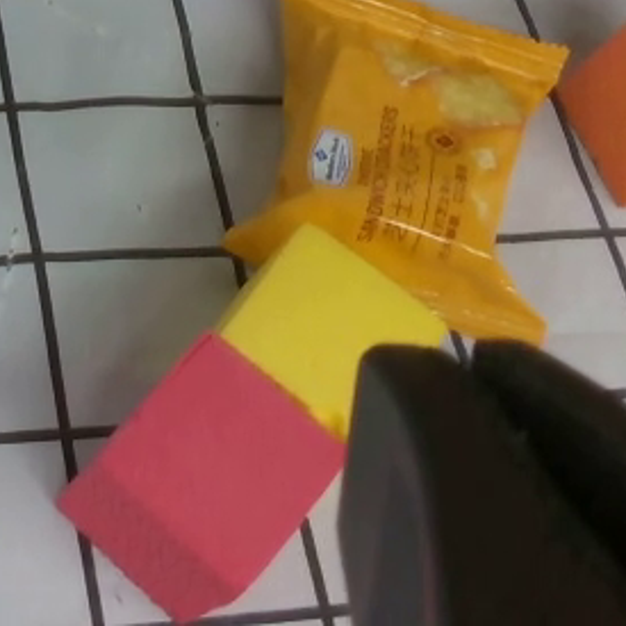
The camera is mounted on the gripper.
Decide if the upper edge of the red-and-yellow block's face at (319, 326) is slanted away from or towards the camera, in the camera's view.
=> away
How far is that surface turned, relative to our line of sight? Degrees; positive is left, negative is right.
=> -24
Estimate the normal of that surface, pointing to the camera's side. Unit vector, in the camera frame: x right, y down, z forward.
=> (0.37, -0.34, -0.86)
